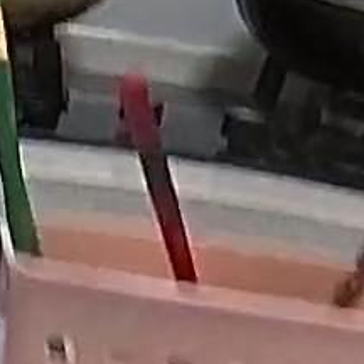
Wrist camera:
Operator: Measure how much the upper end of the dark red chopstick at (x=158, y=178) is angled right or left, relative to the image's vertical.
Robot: 16 deg left
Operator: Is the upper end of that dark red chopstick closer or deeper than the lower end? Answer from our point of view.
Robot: Closer
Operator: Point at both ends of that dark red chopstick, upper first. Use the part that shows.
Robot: (x=127, y=74) and (x=187, y=284)
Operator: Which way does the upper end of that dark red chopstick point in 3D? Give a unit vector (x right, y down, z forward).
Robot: x=-0.21, y=-0.88, z=-0.43
